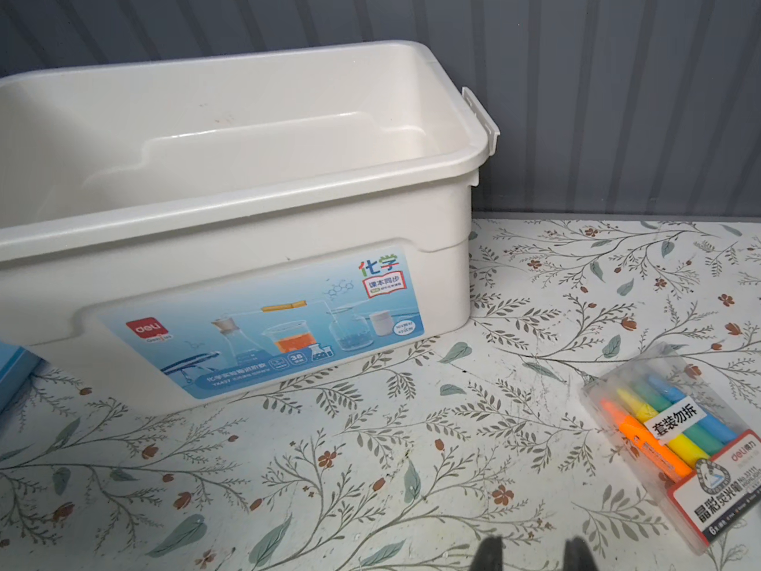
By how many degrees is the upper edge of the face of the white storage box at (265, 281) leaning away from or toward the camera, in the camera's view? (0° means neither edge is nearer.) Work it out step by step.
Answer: Normal (right, down, forward): x=0.16, y=0.71, z=-0.69
Result: 45 degrees toward the camera
